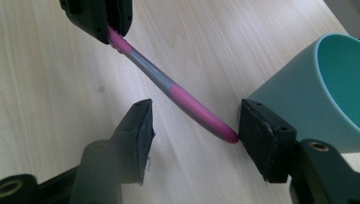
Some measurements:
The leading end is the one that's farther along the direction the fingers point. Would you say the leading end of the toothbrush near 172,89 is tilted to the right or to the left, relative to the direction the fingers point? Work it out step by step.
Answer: Ends: left 105,30; right 234,144
Axis, right to left (right, down, forward): [-0.74, -0.66, 0.13]
Fingers: [-0.01, -0.31, 0.95]
Result: To the left.
